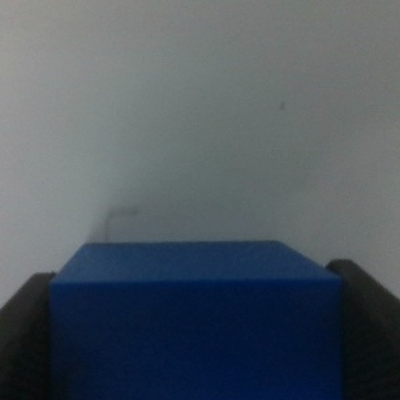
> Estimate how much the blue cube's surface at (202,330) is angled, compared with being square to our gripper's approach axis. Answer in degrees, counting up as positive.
20
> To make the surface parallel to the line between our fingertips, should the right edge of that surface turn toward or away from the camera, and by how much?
turn it toward the camera by 4°
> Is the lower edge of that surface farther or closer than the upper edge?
farther
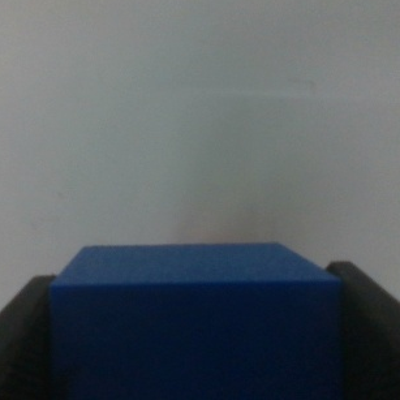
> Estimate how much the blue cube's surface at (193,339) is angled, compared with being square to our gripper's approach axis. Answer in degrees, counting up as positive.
26
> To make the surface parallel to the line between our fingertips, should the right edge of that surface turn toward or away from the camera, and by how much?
turn it toward the camera by 6°
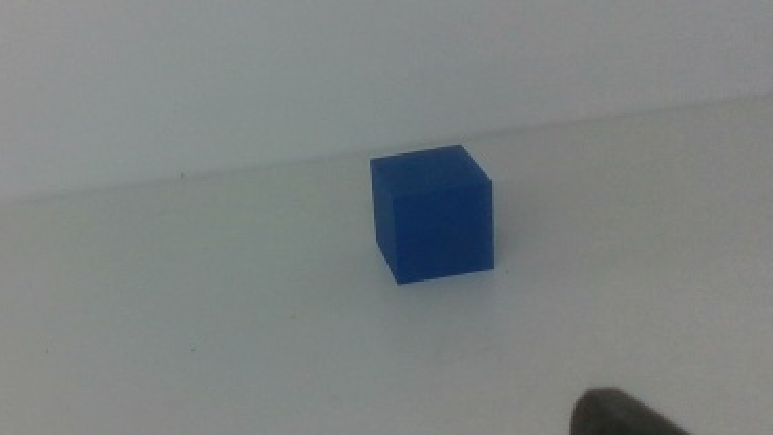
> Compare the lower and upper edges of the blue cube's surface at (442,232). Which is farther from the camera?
the lower edge
